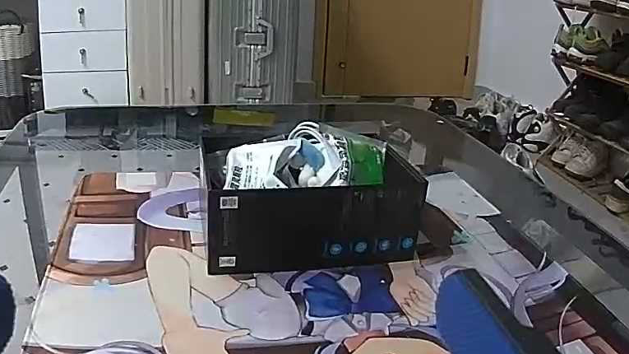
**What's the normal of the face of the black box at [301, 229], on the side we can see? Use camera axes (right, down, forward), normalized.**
x=0.27, y=0.41, z=-0.87

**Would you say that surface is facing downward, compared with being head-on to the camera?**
yes

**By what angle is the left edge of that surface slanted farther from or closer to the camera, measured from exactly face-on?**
closer by 16°

